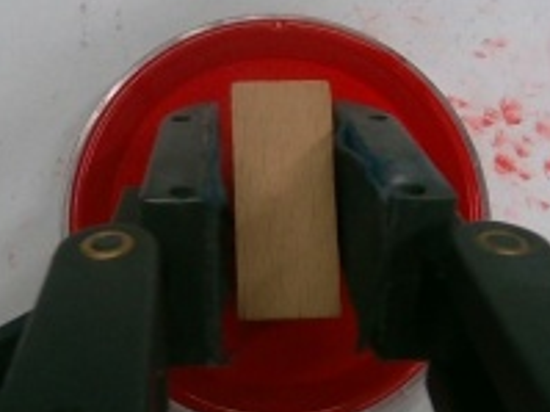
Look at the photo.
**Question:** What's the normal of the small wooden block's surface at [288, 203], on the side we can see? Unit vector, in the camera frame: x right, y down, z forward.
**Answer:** (0.07, -0.04, -1.00)

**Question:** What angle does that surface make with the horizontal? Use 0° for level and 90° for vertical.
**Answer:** 6 deg

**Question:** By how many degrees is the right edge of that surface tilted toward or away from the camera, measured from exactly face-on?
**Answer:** 5 deg away

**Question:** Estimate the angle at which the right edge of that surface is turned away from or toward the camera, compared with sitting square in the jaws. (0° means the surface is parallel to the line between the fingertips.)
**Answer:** 1 deg away

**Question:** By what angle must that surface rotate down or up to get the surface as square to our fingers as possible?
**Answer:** Turn it 21 deg down

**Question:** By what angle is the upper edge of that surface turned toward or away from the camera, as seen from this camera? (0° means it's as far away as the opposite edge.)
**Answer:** 3 deg away

